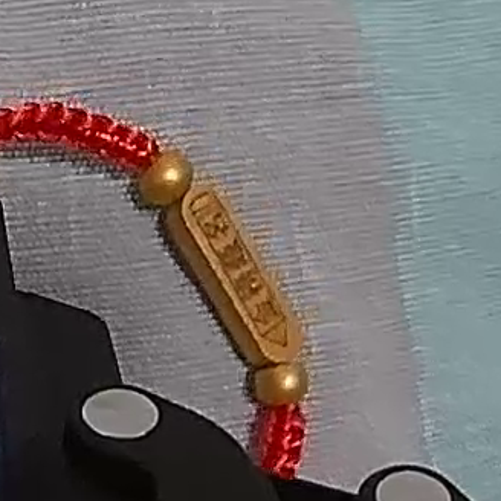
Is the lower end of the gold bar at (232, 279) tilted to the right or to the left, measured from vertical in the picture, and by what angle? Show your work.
Ends: lower (286, 367); upper (178, 191)
Result: Right by 32°.
